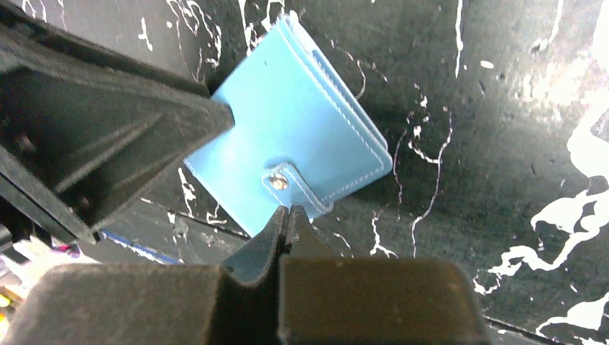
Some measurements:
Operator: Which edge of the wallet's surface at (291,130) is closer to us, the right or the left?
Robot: right
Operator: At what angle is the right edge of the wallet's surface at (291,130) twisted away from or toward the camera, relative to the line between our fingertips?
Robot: 27 degrees toward
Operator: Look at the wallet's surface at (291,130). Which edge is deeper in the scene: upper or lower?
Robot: lower
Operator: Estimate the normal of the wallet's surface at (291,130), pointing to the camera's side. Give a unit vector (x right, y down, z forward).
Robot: (-0.44, 0.44, -0.78)
